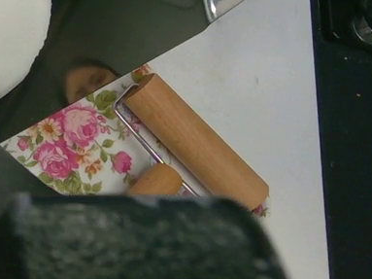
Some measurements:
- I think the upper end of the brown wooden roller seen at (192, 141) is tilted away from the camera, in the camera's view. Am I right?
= Nope
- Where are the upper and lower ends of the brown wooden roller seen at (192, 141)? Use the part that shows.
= (137, 84) and (257, 206)
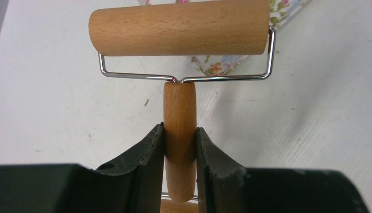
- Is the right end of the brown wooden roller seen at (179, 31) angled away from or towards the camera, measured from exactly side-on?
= Towards the camera
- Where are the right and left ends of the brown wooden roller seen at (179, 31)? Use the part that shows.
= (268, 30) and (89, 32)
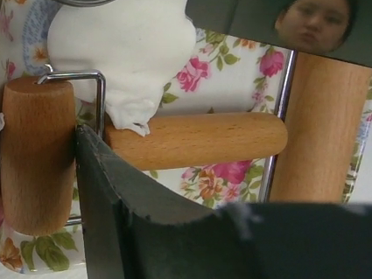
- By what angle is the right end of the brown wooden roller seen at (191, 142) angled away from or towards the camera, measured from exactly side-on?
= Away from the camera by 35 deg
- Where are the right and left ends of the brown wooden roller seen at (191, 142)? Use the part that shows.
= (286, 132) and (107, 152)
